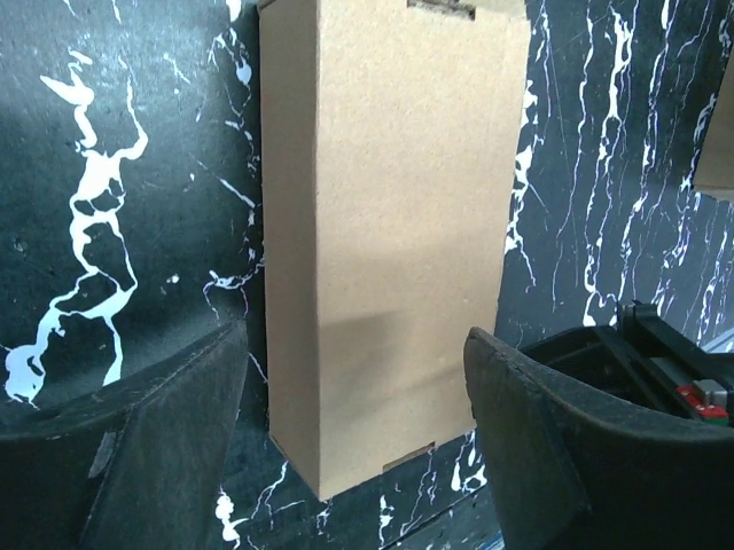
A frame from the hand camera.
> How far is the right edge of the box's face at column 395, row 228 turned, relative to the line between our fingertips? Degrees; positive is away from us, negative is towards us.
33
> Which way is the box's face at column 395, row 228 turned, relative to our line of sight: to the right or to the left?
to the right
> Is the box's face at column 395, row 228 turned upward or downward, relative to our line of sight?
downward
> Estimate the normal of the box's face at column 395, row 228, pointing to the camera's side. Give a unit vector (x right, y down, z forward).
[0.55, 0.26, -0.80]
